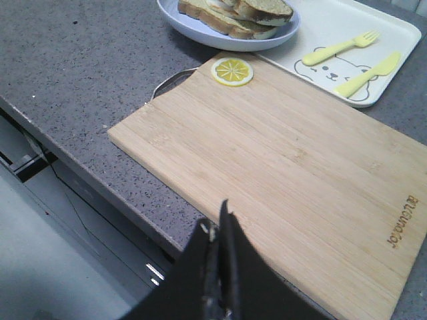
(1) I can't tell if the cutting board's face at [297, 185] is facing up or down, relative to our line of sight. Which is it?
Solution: up
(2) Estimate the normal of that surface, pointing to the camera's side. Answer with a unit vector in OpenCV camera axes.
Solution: x=0.07, y=-0.59, z=-0.80
